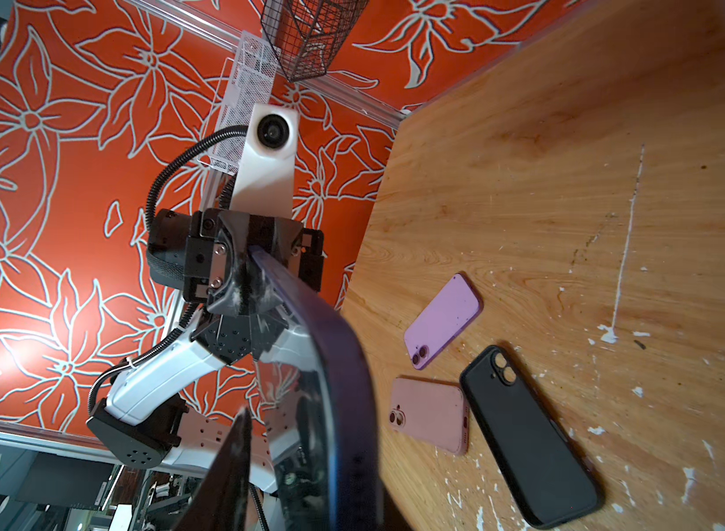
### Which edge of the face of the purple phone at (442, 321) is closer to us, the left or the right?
Right

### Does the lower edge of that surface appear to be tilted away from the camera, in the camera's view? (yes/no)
No

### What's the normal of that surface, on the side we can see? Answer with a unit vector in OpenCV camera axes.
(-0.85, -0.29, -0.44)

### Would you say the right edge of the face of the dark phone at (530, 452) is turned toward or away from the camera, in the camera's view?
Toward

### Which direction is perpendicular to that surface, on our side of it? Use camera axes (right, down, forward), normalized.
(-0.87, -0.27, -0.42)

